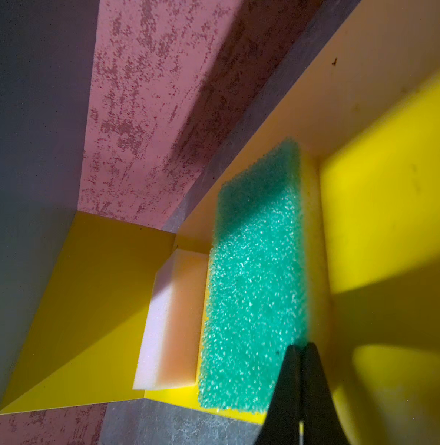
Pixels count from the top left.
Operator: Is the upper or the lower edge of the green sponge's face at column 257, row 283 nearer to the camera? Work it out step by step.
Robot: Normal (right, down, forward): [-0.83, -0.28, -0.48]
Result: Lower
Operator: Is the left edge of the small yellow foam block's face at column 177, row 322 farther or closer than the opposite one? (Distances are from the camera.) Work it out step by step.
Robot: Normal (right, down, forward): [0.39, -0.38, -0.84]
Result: Closer
